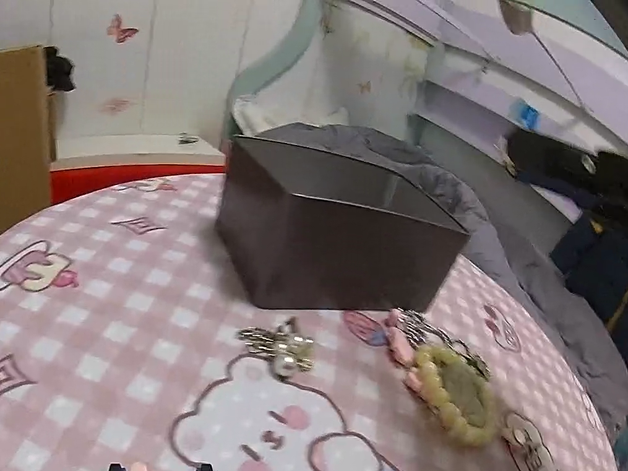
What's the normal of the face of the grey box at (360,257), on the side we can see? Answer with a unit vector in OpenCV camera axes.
(0.42, 0.52, -0.74)
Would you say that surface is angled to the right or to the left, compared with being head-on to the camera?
To the right
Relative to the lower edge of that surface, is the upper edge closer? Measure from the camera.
Yes
